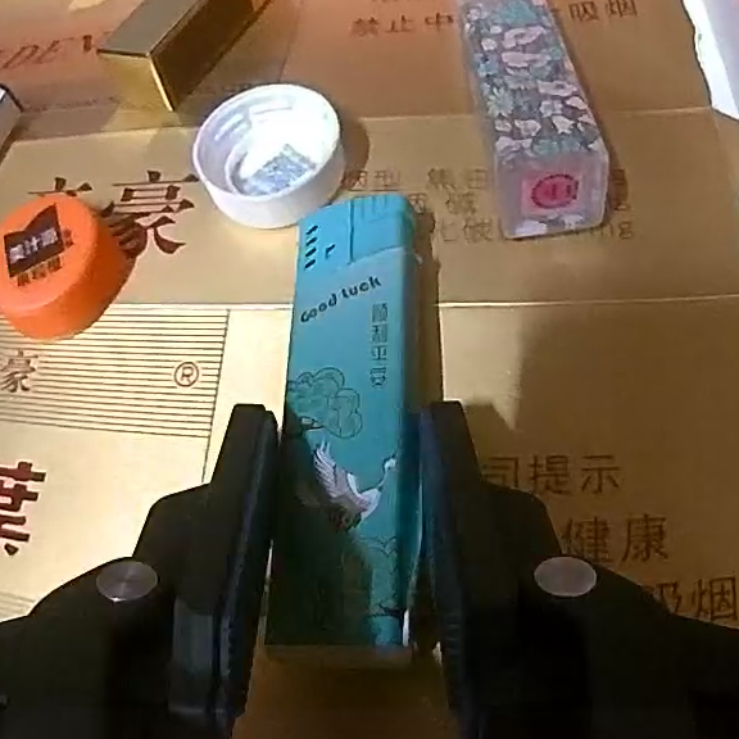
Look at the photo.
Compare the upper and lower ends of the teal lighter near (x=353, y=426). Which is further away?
upper
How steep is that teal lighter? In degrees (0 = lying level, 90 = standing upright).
1 degree
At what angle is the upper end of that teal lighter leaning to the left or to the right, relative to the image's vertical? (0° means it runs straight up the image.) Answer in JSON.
{"direction": "right", "degrees": 3}
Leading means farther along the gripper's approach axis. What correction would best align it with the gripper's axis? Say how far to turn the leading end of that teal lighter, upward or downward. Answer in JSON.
{"turn": "down", "degrees": 39}
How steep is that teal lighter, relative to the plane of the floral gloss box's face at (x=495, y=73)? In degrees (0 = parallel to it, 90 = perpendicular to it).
4 degrees
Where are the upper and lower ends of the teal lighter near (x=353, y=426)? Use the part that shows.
(x=366, y=192) and (x=340, y=658)
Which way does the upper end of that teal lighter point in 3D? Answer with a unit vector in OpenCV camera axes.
[0.04, -0.90, 0.43]
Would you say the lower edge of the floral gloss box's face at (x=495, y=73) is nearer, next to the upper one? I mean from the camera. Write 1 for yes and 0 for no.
1
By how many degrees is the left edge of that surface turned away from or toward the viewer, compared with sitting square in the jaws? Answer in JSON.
{"direction": "away", "degrees": 11}
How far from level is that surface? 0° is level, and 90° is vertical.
3 degrees
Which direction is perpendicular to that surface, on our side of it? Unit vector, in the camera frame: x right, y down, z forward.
[-0.18, -0.49, -0.85]
